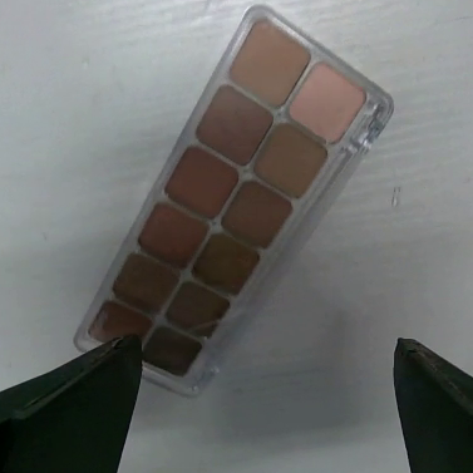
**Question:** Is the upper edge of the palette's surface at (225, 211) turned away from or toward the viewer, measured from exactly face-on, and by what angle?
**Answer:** Toward the viewer by 17°

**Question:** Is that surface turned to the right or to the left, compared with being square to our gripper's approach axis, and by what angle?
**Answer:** To the right by 6°

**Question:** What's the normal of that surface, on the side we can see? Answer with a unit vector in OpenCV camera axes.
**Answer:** (0.00, 0.34, -0.94)

